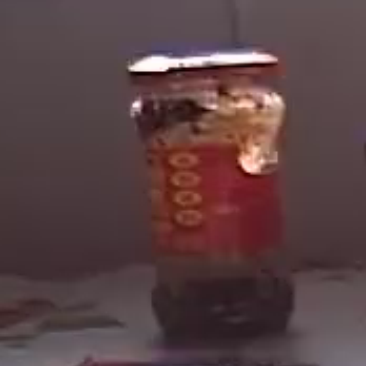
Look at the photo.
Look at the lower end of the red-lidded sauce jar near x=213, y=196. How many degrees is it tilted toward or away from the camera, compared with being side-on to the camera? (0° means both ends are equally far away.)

Away from the camera by 8 degrees.

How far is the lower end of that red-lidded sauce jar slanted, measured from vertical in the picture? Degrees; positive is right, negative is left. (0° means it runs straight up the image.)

4

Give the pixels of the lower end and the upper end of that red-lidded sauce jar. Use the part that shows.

x=222, y=343 and x=204, y=51

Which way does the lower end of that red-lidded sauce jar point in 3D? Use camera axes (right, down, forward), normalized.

[0.06, 0.99, 0.12]

